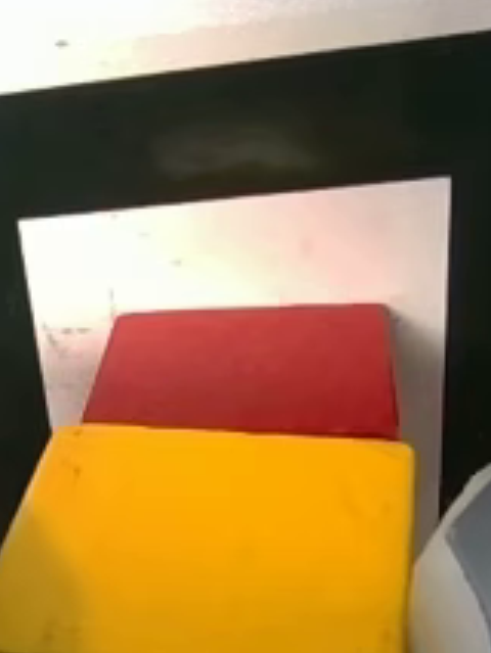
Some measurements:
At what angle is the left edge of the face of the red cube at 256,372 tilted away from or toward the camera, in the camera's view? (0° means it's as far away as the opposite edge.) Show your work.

Normal (right, down, forward): x=-0.02, y=-0.93, z=-0.38
Result: away by 2 deg

